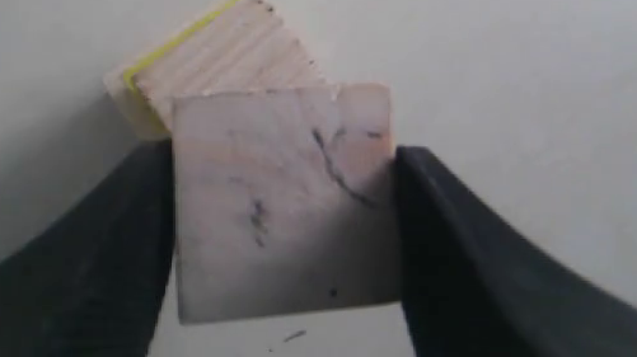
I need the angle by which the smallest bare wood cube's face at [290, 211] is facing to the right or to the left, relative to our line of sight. 8 degrees to the right.
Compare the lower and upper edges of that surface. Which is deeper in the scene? The lower edge.
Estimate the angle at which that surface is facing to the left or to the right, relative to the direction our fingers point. 8 degrees to the right.
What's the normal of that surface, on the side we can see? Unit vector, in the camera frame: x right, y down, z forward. x=0.18, y=0.13, z=-0.98
